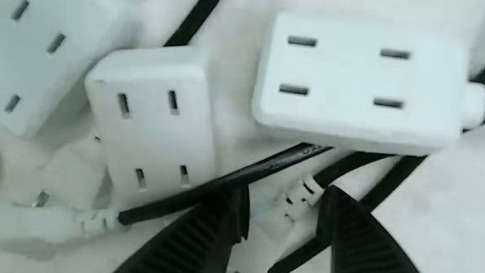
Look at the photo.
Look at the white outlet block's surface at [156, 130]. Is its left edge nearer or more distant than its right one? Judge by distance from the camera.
more distant
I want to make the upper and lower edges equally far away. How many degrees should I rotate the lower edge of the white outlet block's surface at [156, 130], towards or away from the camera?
turn it towards the camera by 26°
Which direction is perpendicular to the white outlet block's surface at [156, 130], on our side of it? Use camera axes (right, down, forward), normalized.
x=-0.13, y=0.43, z=-0.89
